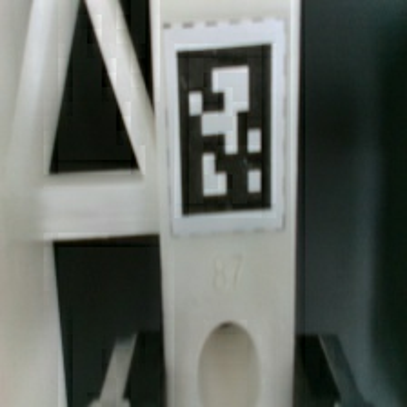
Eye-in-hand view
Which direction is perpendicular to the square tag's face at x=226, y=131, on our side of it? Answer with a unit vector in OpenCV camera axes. (-0.01, 0.22, -0.97)
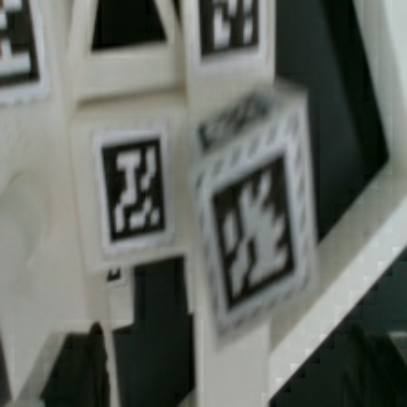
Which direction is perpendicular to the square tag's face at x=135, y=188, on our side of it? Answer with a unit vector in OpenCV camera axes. (0.13, 0.31, -0.94)
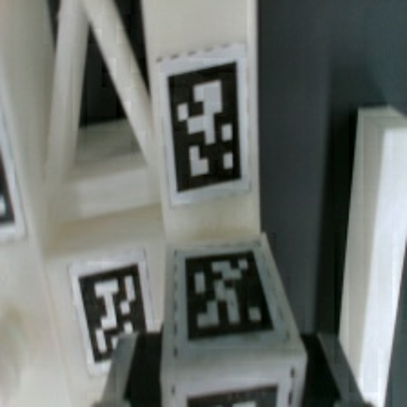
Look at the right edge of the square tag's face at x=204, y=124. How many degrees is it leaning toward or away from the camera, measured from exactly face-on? 0°
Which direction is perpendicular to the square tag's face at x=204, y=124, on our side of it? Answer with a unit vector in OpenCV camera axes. (0.00, 0.35, -0.94)
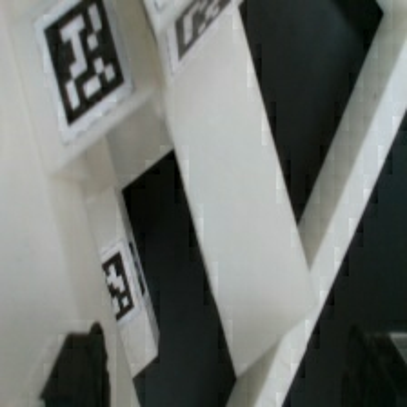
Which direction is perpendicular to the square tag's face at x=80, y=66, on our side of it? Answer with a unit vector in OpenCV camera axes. (0.02, 0.11, -0.99)
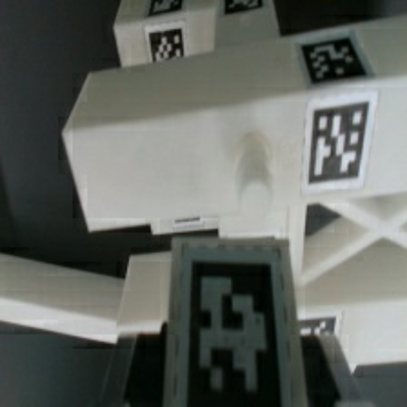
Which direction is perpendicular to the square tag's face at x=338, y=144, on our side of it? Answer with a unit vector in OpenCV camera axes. (-0.04, 0.60, -0.80)
